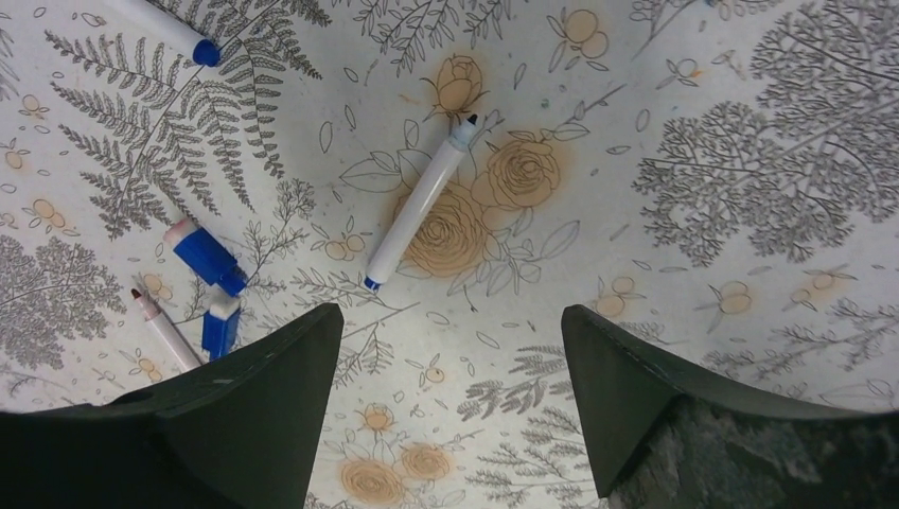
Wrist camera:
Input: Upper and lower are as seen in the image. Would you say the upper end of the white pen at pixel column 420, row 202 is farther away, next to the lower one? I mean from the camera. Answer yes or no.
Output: No
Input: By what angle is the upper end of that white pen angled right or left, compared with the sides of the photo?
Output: 32 degrees right
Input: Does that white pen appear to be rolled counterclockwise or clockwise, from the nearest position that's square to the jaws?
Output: Clockwise
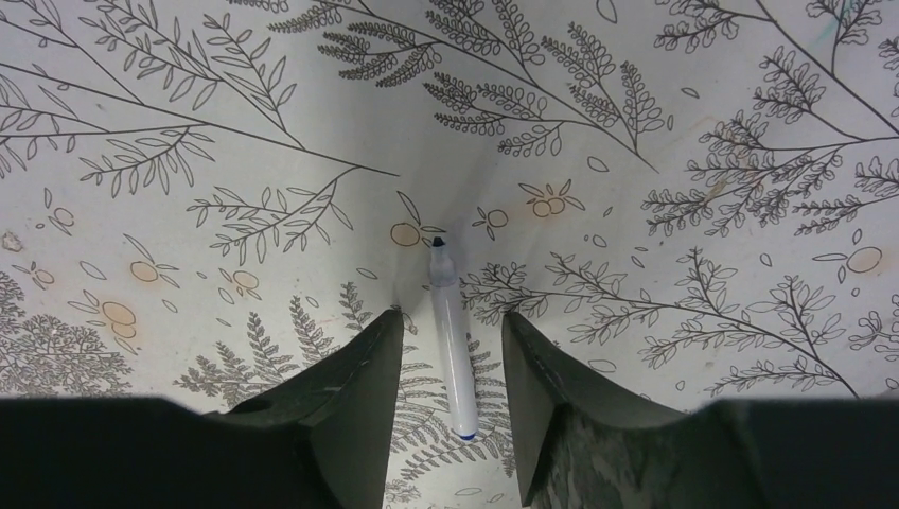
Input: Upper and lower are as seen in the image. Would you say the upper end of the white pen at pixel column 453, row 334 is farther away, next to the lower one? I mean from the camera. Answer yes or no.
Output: No
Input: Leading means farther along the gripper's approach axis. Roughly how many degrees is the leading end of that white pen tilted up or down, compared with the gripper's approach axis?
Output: 70 degrees up
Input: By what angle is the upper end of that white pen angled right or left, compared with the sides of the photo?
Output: 8 degrees left
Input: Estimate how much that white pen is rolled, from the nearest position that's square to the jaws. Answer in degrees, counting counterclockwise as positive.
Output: 6
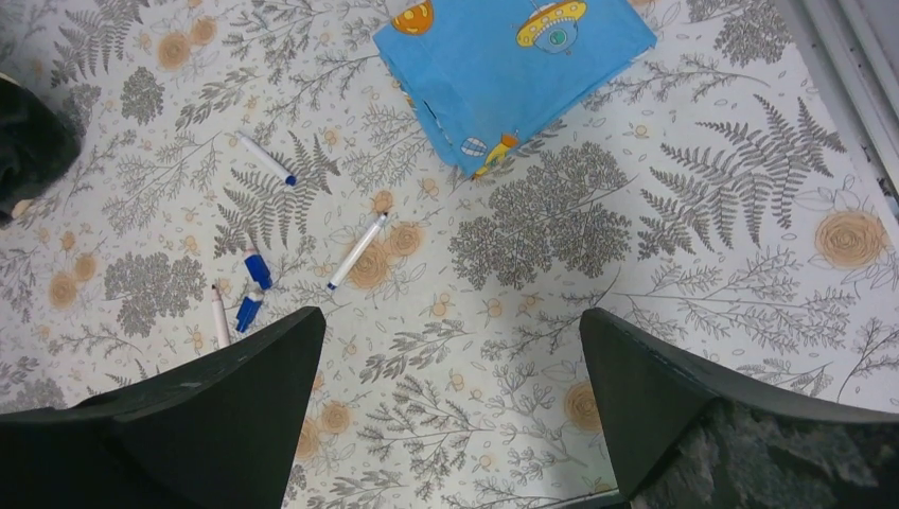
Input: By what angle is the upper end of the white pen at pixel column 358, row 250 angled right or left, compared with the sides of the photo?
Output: 37 degrees right
